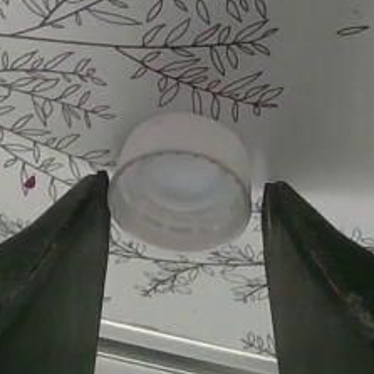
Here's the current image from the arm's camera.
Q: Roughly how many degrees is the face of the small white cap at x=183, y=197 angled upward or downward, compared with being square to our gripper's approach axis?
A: up by 35 degrees
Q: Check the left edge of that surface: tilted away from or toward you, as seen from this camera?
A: away
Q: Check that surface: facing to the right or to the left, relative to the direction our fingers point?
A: left
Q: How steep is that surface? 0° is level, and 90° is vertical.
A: 21 degrees
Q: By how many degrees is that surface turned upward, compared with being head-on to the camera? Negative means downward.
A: -23
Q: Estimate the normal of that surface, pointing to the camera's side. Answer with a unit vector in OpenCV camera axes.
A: [-0.14, 0.37, -0.92]
